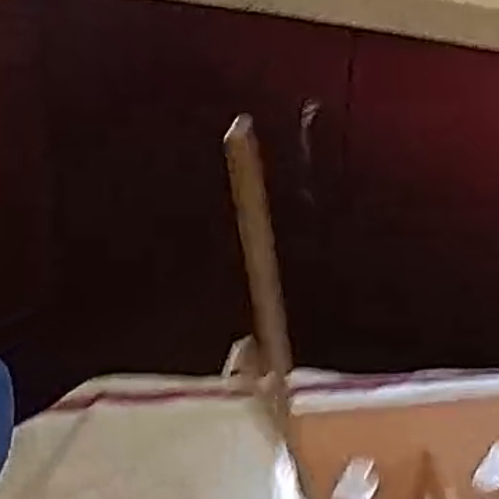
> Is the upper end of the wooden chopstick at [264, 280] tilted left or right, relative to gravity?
left
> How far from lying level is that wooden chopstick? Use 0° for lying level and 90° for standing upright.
77 deg
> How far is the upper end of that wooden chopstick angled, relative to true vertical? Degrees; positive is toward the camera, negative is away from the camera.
-7
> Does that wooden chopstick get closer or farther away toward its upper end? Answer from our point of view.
closer
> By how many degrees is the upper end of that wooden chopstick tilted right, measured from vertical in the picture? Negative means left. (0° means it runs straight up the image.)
-9
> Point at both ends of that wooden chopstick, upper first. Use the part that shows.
[238, 116] and [290, 444]
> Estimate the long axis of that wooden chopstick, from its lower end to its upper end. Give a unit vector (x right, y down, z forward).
(-0.15, -0.91, -0.39)
